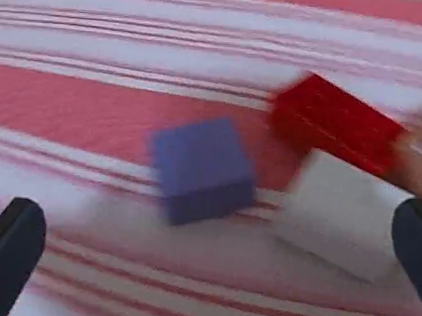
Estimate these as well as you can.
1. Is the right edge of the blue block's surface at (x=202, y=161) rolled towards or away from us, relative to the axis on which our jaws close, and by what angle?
3° towards us.
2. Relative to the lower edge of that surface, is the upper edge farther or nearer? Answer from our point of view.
Farther.
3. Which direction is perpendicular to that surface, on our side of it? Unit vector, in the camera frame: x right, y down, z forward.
[-0.05, -0.62, -0.78]
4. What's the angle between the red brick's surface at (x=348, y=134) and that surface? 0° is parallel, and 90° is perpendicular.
1°.
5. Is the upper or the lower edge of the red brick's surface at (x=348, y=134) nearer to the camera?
The lower edge.
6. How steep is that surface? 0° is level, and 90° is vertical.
2°.
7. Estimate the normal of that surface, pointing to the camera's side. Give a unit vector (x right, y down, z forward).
[-0.04, -0.64, -0.77]
